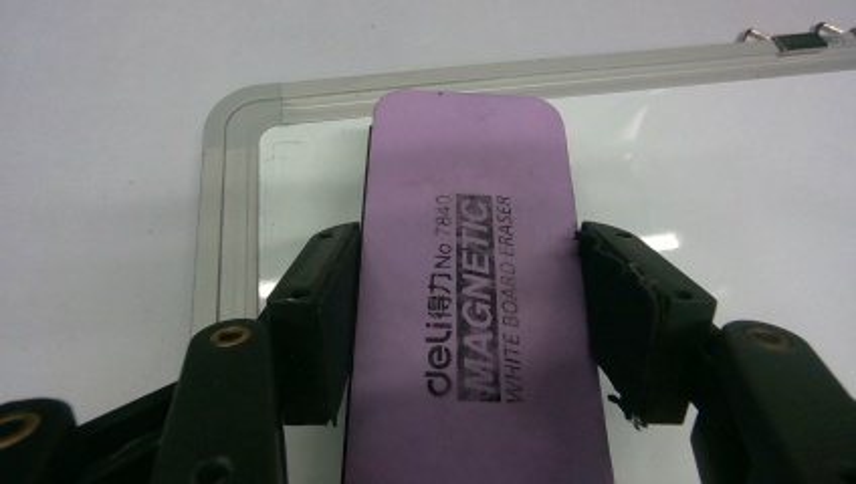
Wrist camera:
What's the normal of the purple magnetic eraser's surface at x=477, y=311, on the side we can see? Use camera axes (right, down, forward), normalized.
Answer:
(0.07, -0.41, -0.91)
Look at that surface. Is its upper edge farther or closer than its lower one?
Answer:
Farther
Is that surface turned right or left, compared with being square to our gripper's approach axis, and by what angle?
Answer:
Right by 5 deg
